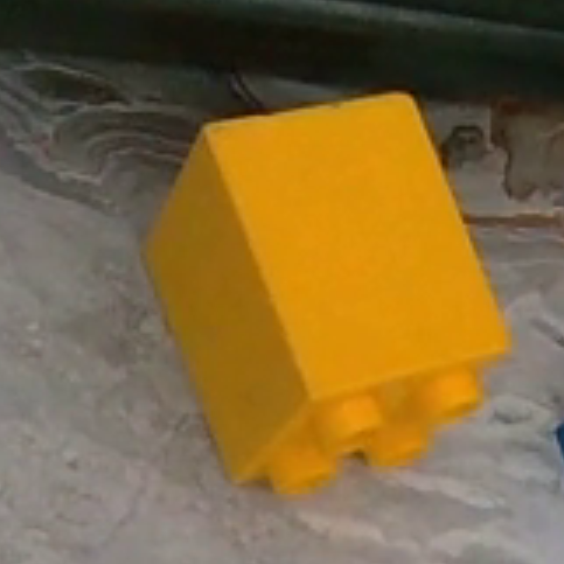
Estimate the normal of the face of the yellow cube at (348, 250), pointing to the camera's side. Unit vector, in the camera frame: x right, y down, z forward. (0.33, -0.46, -0.83)
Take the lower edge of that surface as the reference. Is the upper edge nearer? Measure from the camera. no
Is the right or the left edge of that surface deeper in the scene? right
